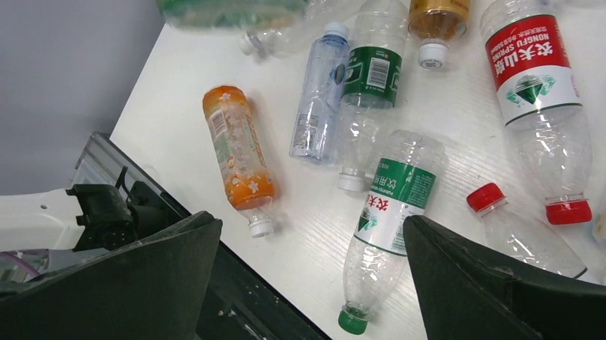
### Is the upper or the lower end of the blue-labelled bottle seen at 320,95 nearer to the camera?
The lower end

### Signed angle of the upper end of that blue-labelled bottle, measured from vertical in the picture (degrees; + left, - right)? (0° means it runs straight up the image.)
-11

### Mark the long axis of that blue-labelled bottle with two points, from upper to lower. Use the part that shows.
334,21 and 307,161

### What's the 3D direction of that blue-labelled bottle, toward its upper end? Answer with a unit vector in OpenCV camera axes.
[0.19, -0.98, 0.12]

